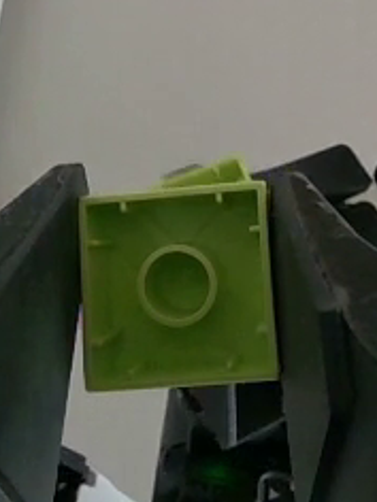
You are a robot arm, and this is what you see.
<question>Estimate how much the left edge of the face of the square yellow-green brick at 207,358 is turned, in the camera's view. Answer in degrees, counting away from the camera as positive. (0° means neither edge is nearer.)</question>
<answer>3</answer>
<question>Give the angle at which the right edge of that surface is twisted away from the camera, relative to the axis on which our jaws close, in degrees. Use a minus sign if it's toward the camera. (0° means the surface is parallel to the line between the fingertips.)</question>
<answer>-2</answer>
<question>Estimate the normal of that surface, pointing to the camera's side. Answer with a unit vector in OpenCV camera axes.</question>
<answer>(-0.08, 0.00, -1.00)</answer>
